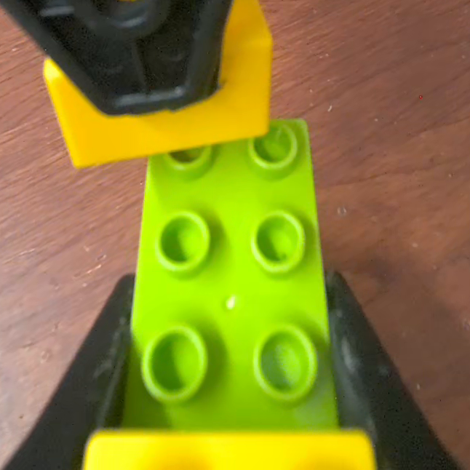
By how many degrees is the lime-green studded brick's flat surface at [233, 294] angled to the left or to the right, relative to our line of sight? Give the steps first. Normal (right, down, forward): (0.01, -0.20, -0.98)
Result: 0 degrees
